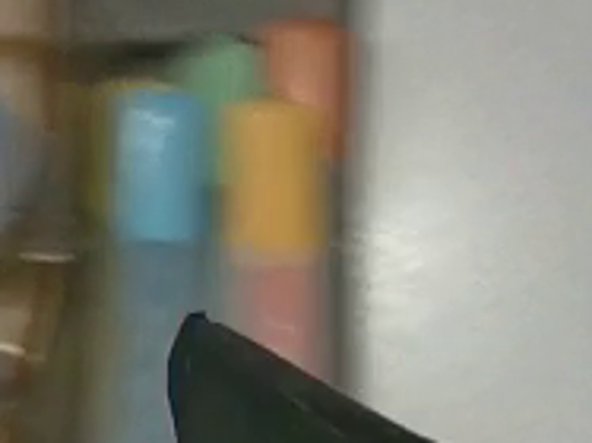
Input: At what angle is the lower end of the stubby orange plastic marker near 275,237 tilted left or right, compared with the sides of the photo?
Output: right by 2°
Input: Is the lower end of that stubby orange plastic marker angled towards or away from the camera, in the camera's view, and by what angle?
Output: towards the camera by 16°
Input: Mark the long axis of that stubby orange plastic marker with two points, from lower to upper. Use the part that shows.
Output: 281,375 and 270,100
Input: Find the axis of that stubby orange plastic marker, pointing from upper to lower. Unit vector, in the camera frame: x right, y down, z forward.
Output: (0.04, 0.96, -0.29)
